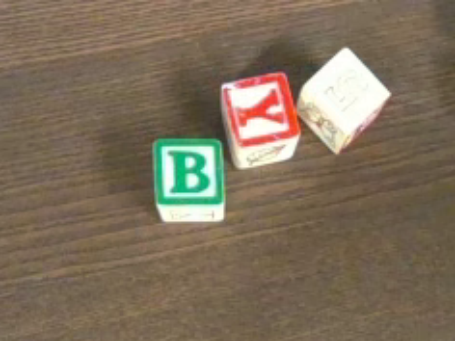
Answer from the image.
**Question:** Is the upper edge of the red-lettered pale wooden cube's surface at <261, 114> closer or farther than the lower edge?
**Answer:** Farther.

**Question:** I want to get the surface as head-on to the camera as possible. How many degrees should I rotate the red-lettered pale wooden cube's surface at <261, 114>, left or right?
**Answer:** Turn it left by 3°.

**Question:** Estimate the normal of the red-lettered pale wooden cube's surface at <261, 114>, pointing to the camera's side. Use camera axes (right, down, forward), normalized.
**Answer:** x=0.00, y=-0.30, z=-0.96

